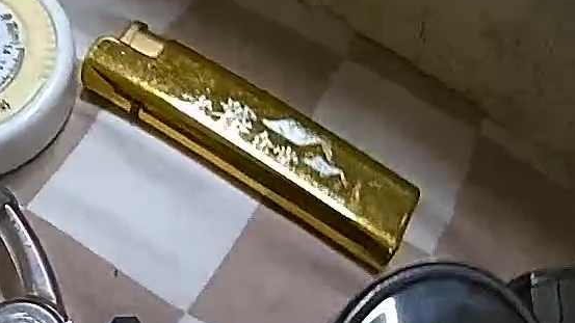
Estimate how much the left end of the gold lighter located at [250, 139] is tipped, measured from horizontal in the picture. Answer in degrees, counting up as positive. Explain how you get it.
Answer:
Ends: left [93, 42]; right [401, 241]
Result: 33
